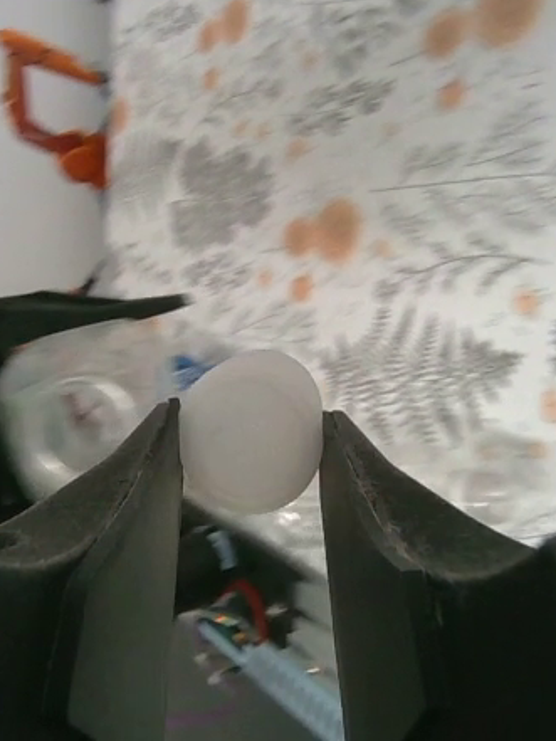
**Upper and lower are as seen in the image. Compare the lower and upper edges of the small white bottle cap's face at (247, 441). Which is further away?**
the lower edge

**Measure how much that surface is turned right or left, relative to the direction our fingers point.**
left by 1 degree

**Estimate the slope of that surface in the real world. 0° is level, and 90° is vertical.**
50 degrees

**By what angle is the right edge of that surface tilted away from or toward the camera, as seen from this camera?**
toward the camera by 2 degrees

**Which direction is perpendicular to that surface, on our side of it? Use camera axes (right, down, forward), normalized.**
(0.01, 0.20, -0.98)

